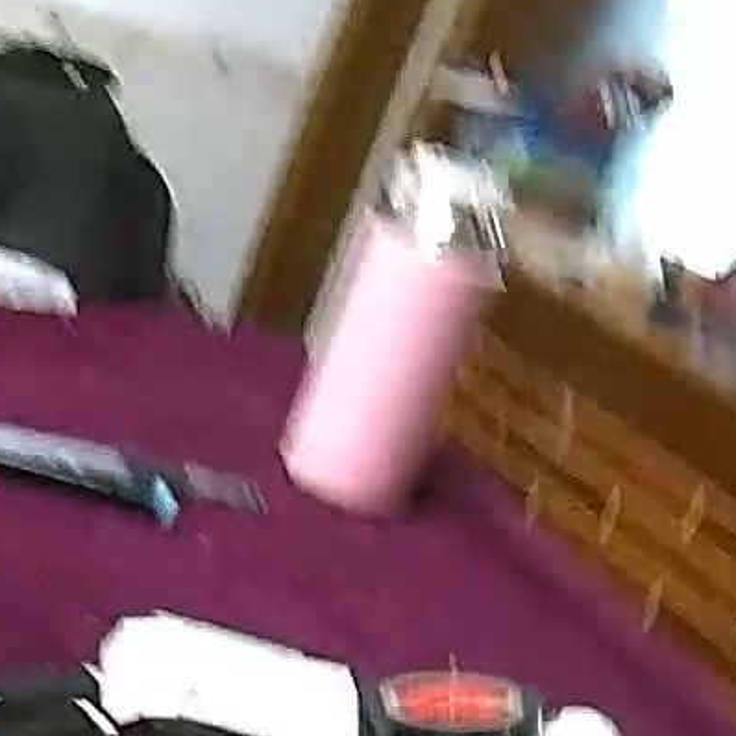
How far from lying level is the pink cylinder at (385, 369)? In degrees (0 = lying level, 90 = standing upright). 87 degrees
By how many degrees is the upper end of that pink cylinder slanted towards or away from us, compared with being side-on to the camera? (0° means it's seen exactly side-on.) towards by 11 degrees
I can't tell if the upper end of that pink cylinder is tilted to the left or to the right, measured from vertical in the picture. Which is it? right
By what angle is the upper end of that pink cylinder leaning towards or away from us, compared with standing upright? away by 1 degree
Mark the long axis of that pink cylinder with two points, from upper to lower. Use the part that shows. (432, 234) and (337, 505)
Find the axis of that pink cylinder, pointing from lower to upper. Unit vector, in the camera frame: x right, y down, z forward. [0.31, -0.93, -0.20]
